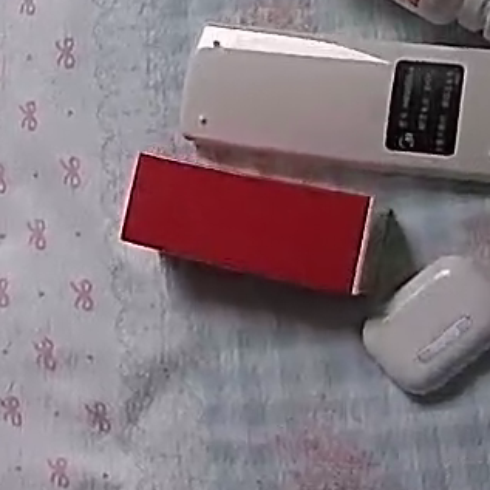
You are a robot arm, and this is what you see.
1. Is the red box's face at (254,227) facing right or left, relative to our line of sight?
Left
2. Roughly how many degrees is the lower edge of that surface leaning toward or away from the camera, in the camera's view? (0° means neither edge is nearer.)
1 degree away
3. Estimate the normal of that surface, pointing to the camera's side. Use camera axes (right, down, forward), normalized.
(-0.29, 0.04, -0.95)
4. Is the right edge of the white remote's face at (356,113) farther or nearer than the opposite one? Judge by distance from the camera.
Nearer
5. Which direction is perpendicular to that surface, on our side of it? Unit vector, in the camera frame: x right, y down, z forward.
(-0.35, 0.02, -0.94)
